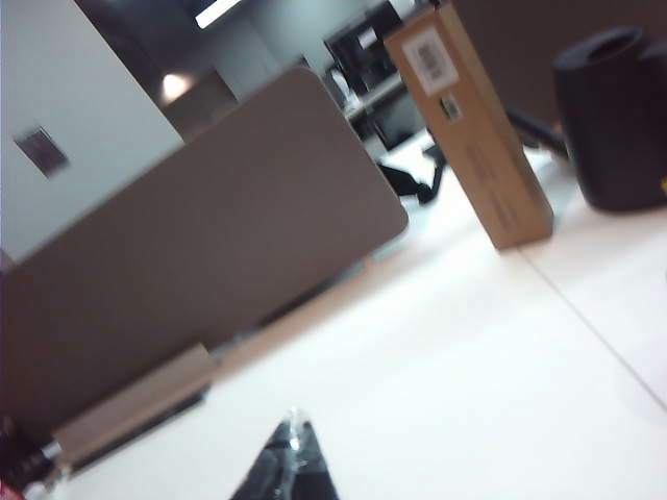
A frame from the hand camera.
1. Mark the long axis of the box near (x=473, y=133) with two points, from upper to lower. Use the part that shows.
(x=412, y=19) and (x=532, y=243)
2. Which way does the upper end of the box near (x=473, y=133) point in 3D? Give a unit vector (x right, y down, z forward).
[-0.55, -0.77, -0.32]
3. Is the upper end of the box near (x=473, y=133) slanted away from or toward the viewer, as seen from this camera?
Toward.
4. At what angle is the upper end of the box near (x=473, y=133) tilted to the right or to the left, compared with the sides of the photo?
28° left.
